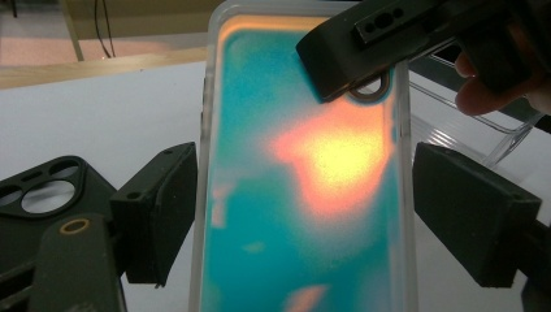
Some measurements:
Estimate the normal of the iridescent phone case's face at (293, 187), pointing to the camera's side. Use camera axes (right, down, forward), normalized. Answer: (-0.01, -0.16, -0.99)
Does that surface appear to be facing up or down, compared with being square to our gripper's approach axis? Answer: up
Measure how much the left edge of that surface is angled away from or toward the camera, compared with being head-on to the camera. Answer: toward the camera by 3°
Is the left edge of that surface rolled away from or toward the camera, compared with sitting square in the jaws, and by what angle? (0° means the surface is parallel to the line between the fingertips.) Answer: 0°
